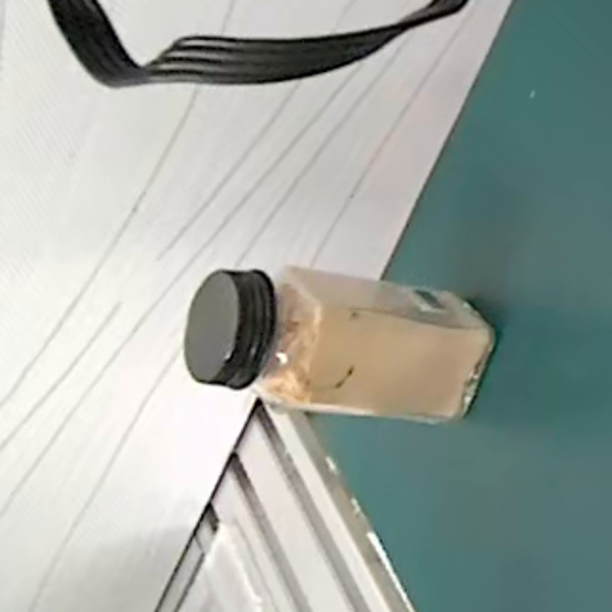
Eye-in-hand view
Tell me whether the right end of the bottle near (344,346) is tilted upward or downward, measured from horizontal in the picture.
Down.
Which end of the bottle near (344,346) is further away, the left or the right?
Right.
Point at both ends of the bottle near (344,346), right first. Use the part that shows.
(488,374) and (187,315)
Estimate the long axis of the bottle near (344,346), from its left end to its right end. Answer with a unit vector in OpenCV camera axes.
(0.89, 0.22, 0.39)
